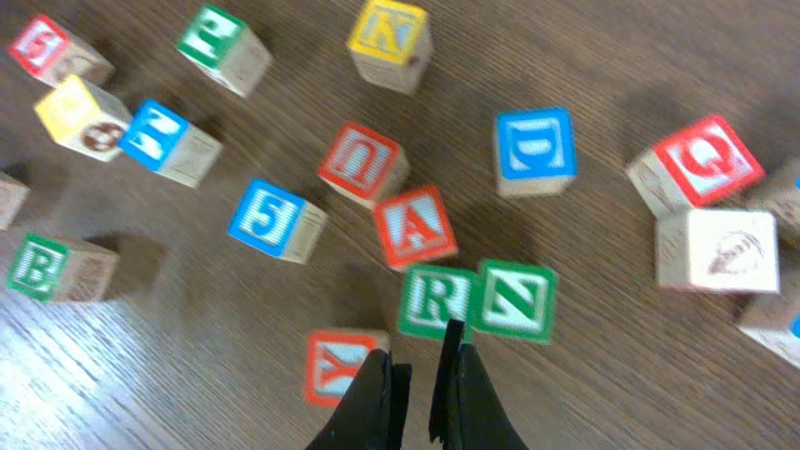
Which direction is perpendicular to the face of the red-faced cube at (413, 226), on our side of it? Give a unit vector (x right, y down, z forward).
(-0.14, -0.17, -0.97)
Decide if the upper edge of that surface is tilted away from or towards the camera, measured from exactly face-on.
Away from the camera
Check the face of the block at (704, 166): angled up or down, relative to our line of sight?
Up
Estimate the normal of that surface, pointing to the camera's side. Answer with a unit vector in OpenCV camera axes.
(-0.19, -0.16, -0.97)
